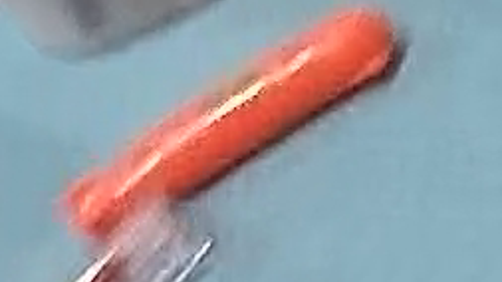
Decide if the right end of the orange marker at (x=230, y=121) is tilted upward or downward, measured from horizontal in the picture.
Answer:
up
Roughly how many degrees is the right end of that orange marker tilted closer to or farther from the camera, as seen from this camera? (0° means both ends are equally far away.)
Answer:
closer by 5 degrees
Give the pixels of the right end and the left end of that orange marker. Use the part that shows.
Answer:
(x=392, y=25) and (x=72, y=223)
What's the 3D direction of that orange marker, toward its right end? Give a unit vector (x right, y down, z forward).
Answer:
(0.86, -0.51, -0.07)
